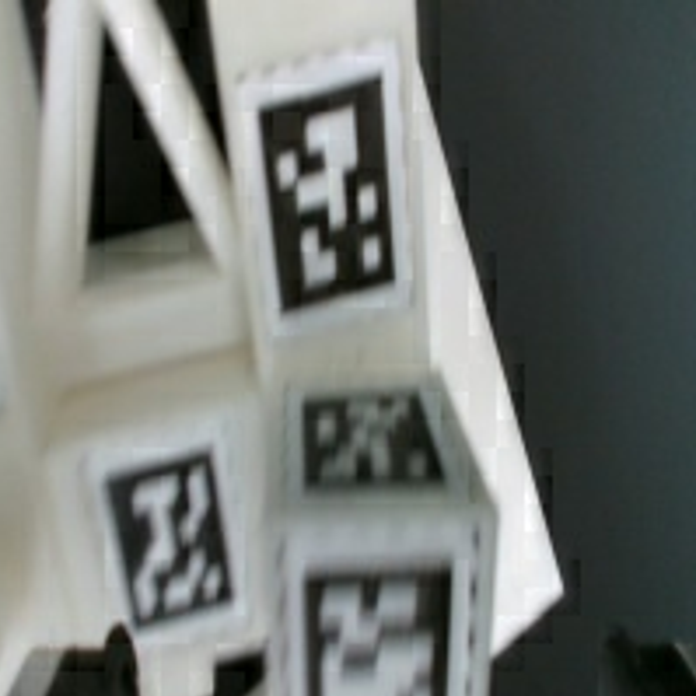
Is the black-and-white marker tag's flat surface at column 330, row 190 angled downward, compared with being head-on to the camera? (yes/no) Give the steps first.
Normal (right, down, forward): x=0.09, y=0.35, z=-0.93
Result: Yes
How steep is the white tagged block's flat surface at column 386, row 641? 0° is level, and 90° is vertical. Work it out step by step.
Normal (right, down, forward): x=0.08, y=0.36, z=-0.93
Up: x=0.10, y=0.35, z=-0.93
Result: 1 deg
